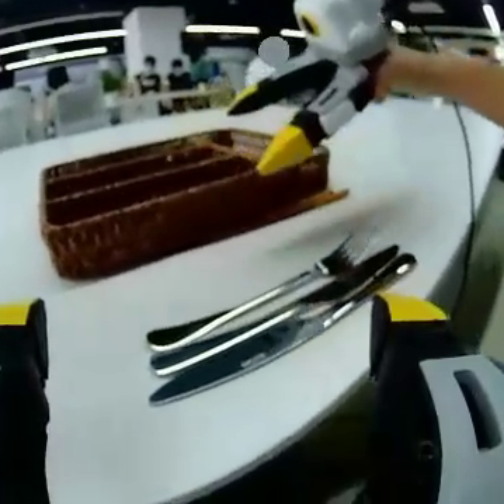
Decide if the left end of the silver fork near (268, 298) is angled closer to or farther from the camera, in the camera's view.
closer

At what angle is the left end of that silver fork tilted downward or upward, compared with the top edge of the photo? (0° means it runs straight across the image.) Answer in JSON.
{"direction": "down", "degrees": 26}

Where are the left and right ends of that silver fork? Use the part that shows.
(149, 345) and (378, 234)

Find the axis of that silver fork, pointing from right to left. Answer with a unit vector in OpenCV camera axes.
(-0.83, 0.32, -0.46)

